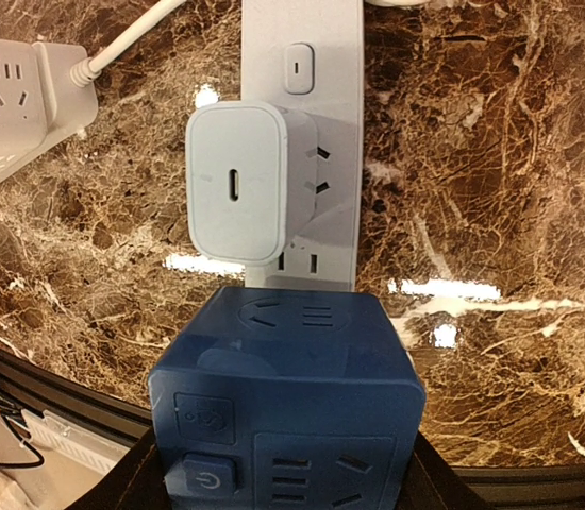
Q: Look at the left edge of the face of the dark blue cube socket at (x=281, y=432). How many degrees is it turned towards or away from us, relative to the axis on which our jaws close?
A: Away from us by 4 degrees
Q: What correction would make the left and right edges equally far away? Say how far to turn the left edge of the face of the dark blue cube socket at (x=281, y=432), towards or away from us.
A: Turn it towards us by 5 degrees
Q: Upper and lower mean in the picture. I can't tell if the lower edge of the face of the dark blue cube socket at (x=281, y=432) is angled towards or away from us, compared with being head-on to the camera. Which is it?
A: Away from us
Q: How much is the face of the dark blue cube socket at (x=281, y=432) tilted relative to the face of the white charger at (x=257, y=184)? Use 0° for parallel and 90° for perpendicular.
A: 14 degrees
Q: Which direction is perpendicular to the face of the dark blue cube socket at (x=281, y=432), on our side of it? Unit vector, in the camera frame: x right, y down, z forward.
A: x=-0.04, y=0.17, z=-0.98
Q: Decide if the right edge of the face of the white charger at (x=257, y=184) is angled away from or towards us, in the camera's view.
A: Towards us
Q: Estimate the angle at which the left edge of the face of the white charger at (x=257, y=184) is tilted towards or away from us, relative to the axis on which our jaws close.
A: Away from us by 15 degrees
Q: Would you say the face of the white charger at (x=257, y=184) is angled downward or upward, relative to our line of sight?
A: Downward
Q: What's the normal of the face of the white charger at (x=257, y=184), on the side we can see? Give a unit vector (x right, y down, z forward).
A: x=-0.24, y=0.32, z=-0.92
